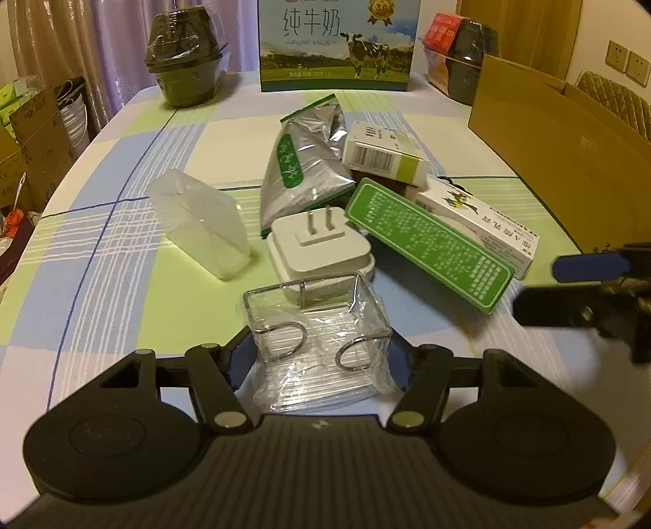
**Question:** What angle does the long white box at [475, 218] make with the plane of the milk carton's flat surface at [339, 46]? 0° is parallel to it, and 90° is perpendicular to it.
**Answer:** 55°

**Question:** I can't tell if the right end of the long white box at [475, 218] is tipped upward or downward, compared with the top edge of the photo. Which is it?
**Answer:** down

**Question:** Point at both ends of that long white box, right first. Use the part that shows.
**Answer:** [535, 258] and [412, 180]

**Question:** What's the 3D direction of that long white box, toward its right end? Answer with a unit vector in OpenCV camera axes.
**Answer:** (0.71, 0.56, -0.44)

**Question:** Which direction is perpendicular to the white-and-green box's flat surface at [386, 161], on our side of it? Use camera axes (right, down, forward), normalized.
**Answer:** (-0.14, 0.55, -0.82)

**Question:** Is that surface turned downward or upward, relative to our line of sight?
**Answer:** down

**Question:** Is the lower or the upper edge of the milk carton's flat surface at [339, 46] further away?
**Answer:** lower

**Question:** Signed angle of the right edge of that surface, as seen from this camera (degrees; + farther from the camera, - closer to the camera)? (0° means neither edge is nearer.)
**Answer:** 13

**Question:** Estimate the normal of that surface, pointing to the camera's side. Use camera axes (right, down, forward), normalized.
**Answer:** (0.18, 0.76, -0.62)

